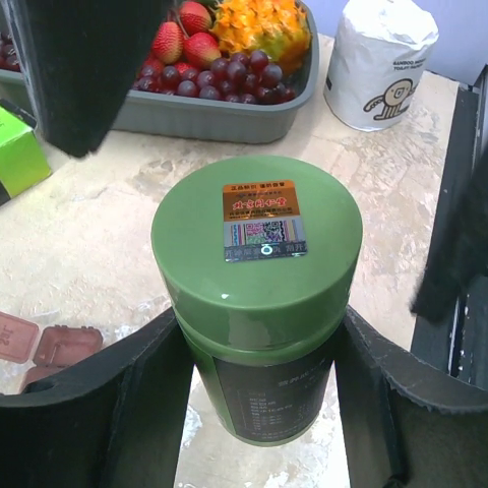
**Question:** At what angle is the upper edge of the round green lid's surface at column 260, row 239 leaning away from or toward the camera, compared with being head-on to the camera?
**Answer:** Away by 40 deg

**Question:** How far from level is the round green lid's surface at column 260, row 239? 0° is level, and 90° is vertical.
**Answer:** 9 deg

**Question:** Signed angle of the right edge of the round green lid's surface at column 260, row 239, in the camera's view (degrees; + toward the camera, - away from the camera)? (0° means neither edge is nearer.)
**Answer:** 3

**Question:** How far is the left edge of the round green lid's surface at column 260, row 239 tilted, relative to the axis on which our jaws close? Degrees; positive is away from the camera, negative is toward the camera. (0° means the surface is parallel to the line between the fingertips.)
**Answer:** 1

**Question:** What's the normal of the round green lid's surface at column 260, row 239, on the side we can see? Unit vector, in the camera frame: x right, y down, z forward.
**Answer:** (-0.08, -0.63, -0.77)

